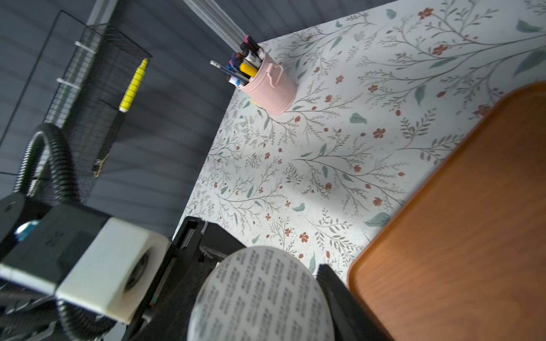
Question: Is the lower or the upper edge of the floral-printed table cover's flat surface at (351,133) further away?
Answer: Upper.

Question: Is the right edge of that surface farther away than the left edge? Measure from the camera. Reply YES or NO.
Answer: NO

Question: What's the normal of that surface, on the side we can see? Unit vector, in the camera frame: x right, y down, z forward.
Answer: [-0.65, -0.29, -0.70]

